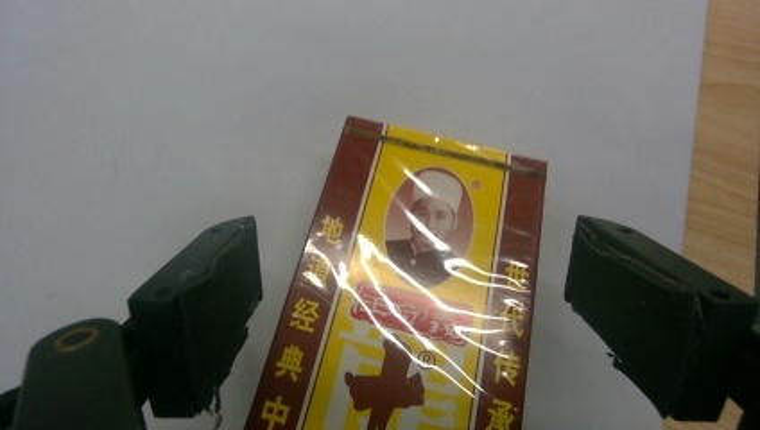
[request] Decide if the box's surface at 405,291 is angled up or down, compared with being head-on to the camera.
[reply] Up.
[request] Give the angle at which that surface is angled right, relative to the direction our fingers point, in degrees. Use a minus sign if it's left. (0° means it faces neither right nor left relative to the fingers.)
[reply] 3
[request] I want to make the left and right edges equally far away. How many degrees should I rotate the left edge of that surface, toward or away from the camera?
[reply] Turn it away from the camera by 7 deg.
